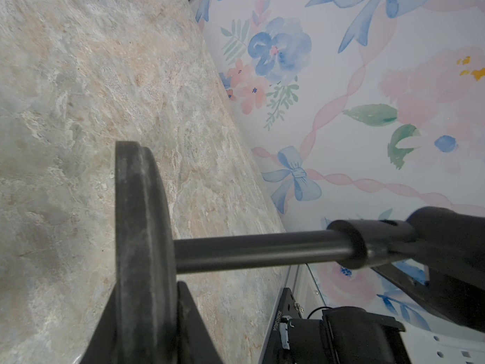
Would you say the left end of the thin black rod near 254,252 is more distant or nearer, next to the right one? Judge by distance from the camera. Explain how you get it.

Ends: left 175,259; right 352,243
Axis, right to left (right, down, forward): (-0.88, 0.06, -0.48)
Result: nearer

